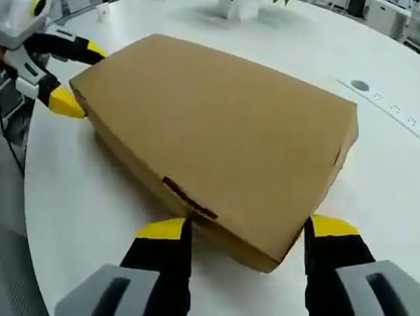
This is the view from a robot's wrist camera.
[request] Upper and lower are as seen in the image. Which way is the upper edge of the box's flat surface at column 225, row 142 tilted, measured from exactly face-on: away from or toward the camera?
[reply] away
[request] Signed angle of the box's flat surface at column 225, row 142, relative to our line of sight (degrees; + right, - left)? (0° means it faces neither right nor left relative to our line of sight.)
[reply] -4
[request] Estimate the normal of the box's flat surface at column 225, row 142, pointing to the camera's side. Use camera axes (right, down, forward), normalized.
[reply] x=-0.11, y=-0.60, z=-0.80
